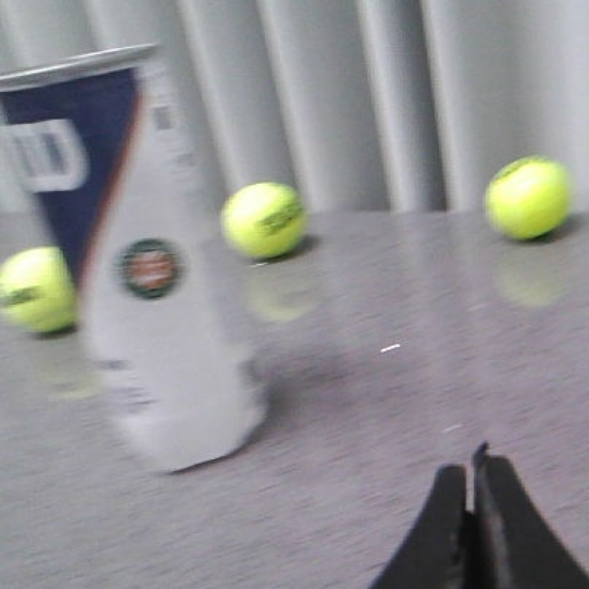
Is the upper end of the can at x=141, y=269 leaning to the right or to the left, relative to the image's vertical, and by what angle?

19 degrees left.

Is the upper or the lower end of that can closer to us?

Upper.

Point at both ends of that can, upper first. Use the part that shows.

x=69, y=55 and x=206, y=461

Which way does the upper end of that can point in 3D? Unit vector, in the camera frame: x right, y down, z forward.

(-0.19, -0.89, -0.42)

